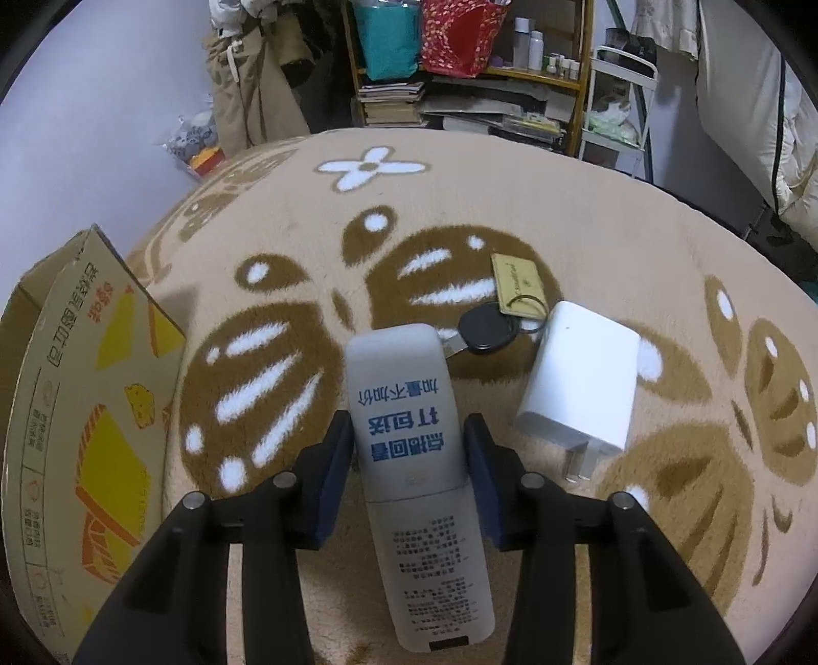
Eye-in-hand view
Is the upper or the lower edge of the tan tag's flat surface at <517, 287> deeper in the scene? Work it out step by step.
Normal (right, down, forward): (0.05, -0.62, -0.79)
Result: upper

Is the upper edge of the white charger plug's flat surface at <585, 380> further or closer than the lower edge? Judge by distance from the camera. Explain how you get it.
Normal (right, down, forward): (-0.06, -0.54, -0.84)
Result: further

